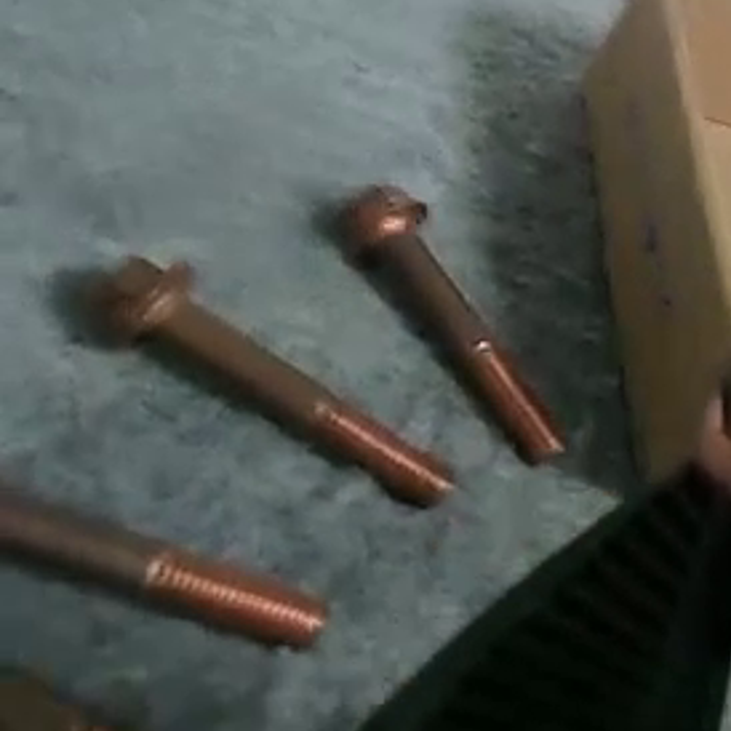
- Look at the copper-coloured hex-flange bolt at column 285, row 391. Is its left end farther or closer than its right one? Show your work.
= Ends: left column 108, row 277; right column 446, row 495
Axis, right to left (right, down, forward): (-0.80, -0.57, 0.16)
Result: Farther.
